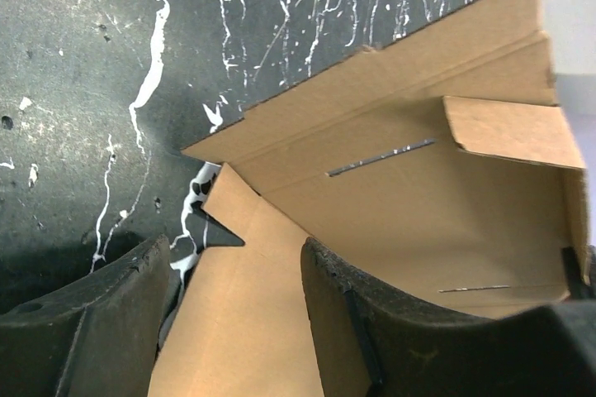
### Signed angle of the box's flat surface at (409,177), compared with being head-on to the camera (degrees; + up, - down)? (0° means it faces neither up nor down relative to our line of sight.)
-58

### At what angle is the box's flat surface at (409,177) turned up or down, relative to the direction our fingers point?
12 degrees down

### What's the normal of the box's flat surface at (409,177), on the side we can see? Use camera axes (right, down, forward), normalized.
[-0.07, 0.87, -0.49]

